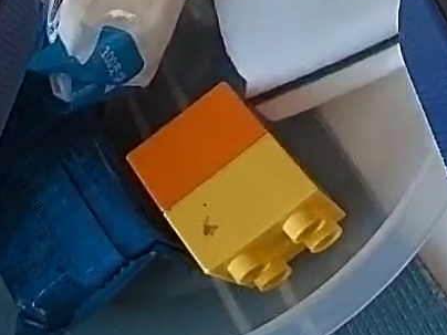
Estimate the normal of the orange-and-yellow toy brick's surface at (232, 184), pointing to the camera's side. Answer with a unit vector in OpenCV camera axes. (-0.35, -0.26, -0.90)
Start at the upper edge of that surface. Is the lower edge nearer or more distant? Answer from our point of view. nearer
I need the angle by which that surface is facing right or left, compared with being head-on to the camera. 20° left
